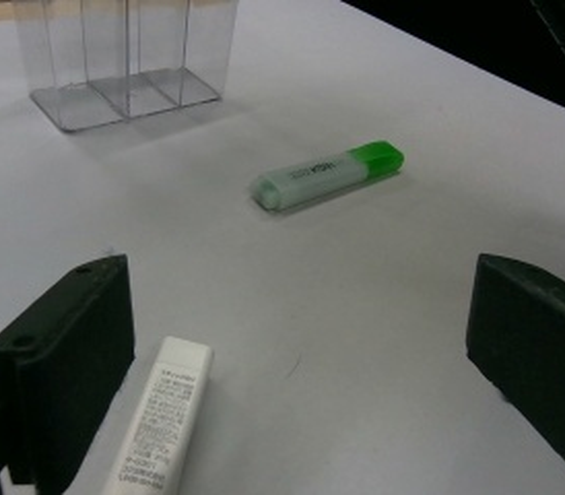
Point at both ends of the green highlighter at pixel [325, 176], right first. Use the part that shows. [402, 151] and [252, 200]
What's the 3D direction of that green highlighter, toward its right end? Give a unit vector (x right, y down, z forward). x=0.76, y=-0.32, z=0.57
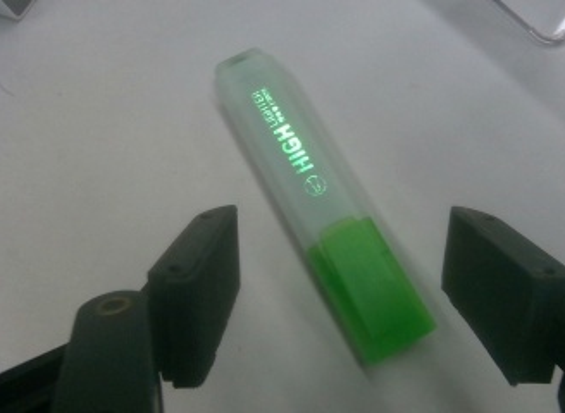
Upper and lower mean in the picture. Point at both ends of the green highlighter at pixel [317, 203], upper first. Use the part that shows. [235, 54] and [400, 353]
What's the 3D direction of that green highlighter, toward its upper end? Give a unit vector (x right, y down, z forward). x=-0.42, y=-0.83, z=0.36
